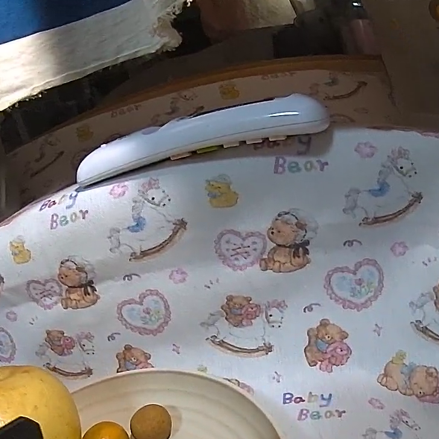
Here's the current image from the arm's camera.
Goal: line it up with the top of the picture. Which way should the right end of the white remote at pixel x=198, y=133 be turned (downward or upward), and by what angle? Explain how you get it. Ends: right x=329, y=113; left x=72, y=175
Result: turn it down by 14°
